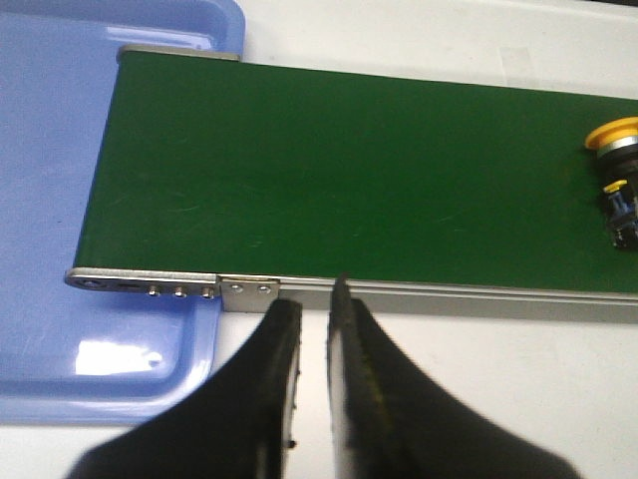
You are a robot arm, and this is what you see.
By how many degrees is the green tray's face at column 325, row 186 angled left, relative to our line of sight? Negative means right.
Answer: -9
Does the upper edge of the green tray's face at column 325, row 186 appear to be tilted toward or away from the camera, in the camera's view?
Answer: Away.
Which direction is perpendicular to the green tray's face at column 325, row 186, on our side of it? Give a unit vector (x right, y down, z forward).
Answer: [0.13, -0.36, -0.92]
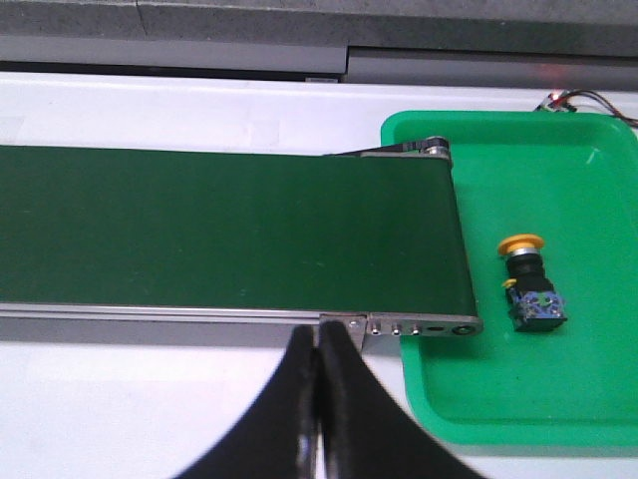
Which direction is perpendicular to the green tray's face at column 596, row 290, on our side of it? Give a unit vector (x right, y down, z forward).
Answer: [0.03, -0.56, -0.83]
